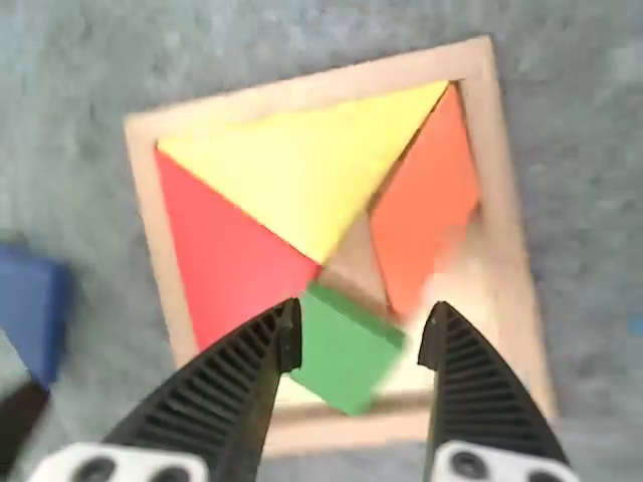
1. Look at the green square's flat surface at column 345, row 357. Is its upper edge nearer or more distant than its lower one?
Nearer
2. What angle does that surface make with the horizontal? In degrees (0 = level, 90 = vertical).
12 degrees
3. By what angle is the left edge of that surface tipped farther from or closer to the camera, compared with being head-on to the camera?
Farther by 13 degrees
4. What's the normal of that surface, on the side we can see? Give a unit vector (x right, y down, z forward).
x=-0.25, y=0.29, z=-0.92
